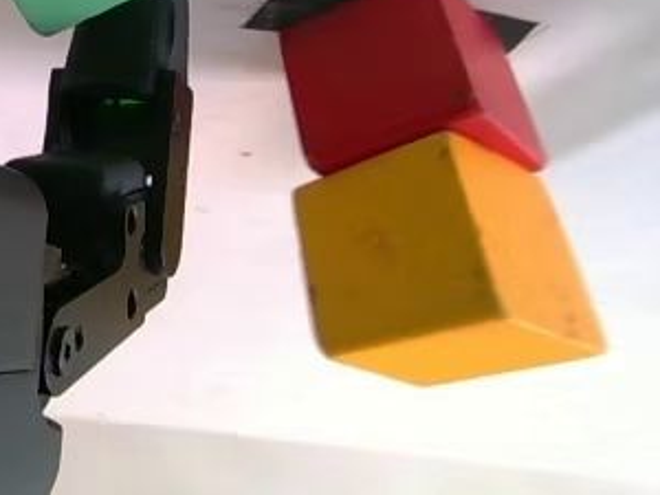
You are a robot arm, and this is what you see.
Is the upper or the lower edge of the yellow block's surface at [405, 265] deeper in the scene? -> the upper edge
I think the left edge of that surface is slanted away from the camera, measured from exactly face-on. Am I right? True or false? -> true
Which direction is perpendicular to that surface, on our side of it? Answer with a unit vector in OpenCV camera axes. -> [-0.57, -0.15, -0.81]
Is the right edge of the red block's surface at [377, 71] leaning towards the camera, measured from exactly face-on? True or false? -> true
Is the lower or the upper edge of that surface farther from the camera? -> the upper edge
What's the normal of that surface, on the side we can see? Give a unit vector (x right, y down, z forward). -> [-0.48, -0.25, -0.84]
